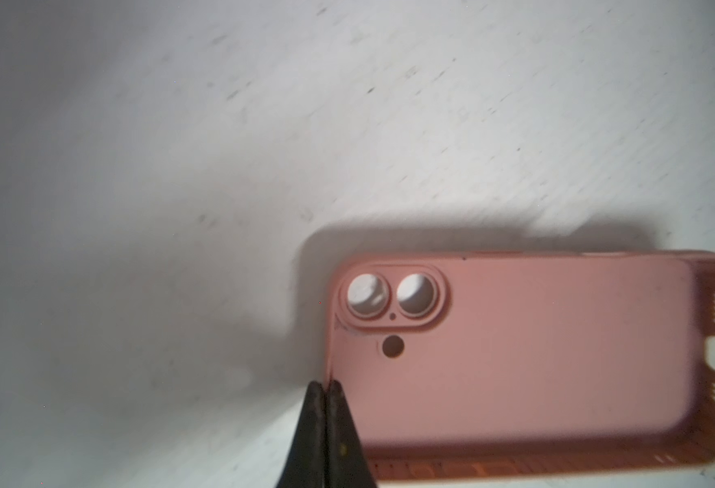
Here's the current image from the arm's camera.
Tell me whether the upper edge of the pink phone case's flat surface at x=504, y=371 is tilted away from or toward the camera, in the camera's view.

Toward

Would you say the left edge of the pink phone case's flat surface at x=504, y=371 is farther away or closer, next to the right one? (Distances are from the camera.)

Closer

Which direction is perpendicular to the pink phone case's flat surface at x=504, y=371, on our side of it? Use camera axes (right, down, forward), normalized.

[0.19, 0.11, -0.98]

